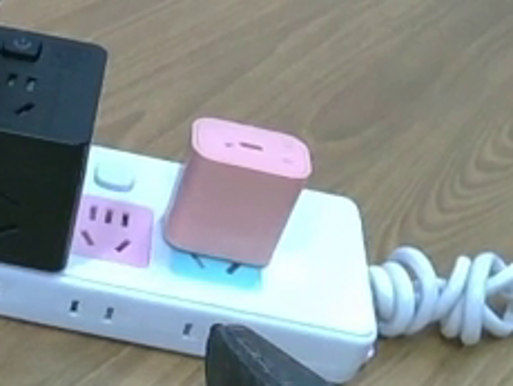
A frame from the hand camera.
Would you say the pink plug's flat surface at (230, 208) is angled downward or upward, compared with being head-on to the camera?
downward
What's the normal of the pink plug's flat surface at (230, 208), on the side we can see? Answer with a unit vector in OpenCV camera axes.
x=-0.05, y=0.60, z=-0.80
